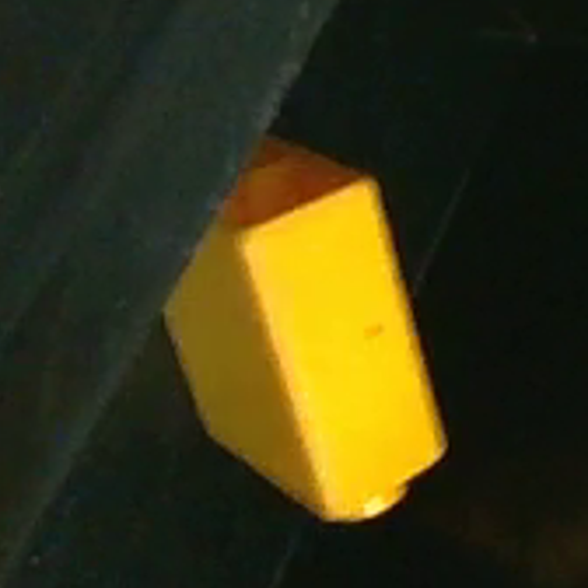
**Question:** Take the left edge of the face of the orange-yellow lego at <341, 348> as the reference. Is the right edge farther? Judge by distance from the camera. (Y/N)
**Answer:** Y

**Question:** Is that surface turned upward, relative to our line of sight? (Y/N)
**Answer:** N

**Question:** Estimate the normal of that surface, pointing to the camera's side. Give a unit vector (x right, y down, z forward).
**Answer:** x=0.64, y=0.15, z=-0.76

